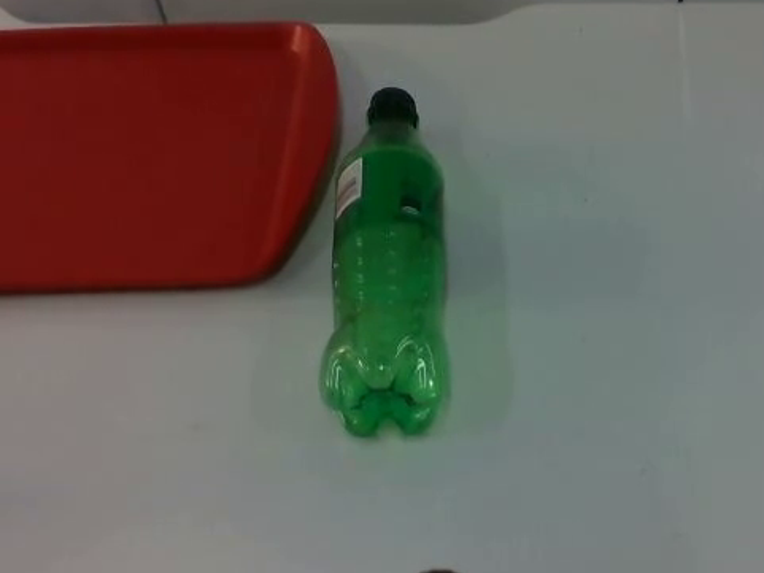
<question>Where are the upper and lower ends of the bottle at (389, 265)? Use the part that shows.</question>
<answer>(393, 87) and (384, 436)</answer>
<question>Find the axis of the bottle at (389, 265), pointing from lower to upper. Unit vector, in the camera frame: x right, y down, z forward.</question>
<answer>(0.03, -0.79, 0.61)</answer>
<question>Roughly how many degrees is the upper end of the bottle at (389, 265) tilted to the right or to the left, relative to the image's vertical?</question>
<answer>1° right</answer>
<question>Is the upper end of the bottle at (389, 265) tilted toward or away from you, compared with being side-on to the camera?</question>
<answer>away</answer>
